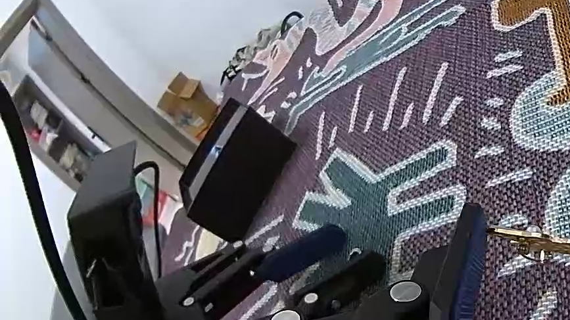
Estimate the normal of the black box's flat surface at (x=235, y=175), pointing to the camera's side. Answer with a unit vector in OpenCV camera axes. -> (0.32, 0.22, -0.92)
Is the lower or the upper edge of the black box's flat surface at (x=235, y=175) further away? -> The lower edge.
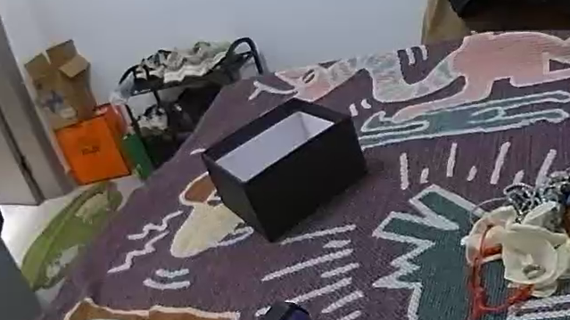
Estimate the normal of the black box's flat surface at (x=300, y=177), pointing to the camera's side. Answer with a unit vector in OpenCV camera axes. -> (0.48, 0.24, -0.84)
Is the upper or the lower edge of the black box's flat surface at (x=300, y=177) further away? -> The lower edge.
